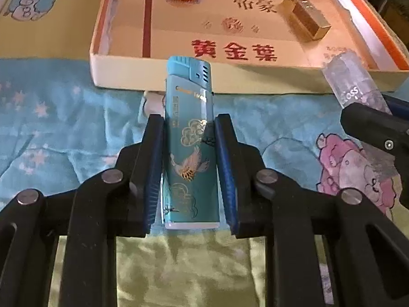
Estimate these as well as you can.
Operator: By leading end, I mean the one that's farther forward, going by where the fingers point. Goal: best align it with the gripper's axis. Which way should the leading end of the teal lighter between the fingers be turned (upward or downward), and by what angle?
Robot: turn it downward by 39 degrees
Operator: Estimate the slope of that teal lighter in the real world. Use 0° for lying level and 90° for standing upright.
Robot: 10 degrees
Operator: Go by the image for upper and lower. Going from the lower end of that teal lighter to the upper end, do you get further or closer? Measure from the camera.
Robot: further
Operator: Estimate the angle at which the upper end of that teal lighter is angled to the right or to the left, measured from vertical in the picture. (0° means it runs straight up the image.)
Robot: 0 degrees
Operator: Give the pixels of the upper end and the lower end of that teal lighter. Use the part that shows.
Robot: (188, 56) and (188, 229)
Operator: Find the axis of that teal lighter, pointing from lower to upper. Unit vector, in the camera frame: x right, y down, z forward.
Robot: [-0.02, -0.97, 0.24]
